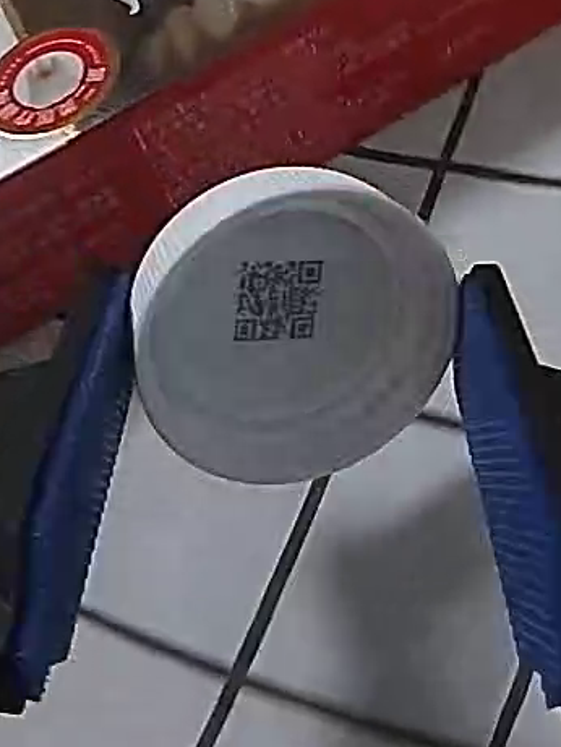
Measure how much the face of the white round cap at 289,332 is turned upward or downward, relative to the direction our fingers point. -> Down by 7°.
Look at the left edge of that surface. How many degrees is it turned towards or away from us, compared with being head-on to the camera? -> Towards by 14°.
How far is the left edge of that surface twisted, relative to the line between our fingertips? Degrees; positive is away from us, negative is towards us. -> -11
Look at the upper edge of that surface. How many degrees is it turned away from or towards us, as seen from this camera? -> Towards by 37°.
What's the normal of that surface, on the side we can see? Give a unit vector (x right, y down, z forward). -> [0.19, 0.62, -0.76]
